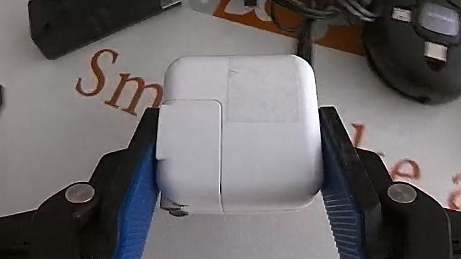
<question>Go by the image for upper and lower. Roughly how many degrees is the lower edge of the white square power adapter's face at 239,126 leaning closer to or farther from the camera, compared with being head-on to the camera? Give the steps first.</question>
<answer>Normal (right, down, forward): (-0.04, -0.33, -0.94)
Result: Closer to the camera by 19 deg.</answer>
